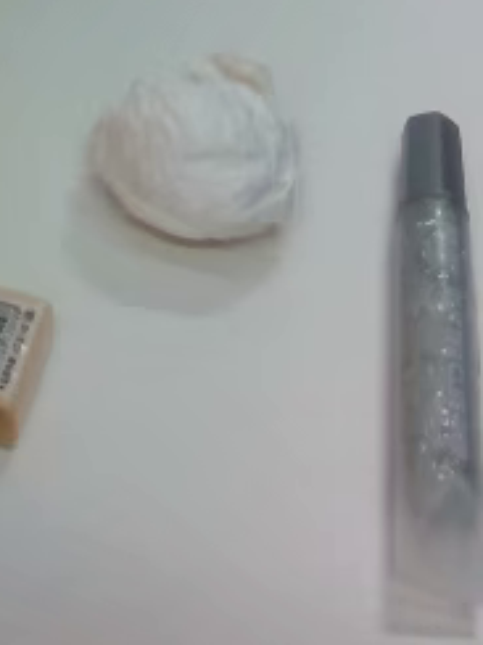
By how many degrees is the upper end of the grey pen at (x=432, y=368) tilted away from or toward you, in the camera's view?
Away by 45°.
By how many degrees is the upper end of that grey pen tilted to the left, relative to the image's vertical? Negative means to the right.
1
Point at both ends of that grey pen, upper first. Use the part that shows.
(x=427, y=112) and (x=435, y=638)
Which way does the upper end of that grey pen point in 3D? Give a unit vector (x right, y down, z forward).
x=0.09, y=-0.71, z=0.70
